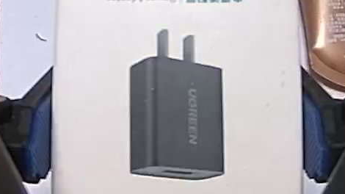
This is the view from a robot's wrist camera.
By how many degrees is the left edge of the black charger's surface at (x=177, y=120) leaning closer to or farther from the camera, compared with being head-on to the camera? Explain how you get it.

Normal (right, down, forward): x=-0.02, y=-0.04, z=-1.00
Result: 0°

